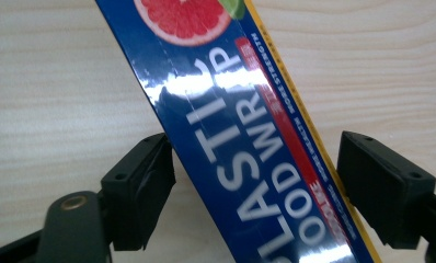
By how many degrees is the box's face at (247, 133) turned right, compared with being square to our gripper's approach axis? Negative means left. 9
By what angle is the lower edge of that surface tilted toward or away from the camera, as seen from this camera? away by 1 degree
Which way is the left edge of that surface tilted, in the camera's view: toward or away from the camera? toward
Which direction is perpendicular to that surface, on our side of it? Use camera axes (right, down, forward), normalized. (0.10, 0.01, -1.00)
